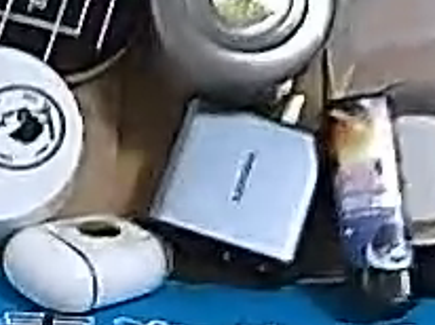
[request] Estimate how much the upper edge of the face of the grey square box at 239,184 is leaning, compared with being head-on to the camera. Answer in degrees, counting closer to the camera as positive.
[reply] -19
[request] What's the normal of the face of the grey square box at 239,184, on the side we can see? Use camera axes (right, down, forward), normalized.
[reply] [0.09, -0.33, -0.94]
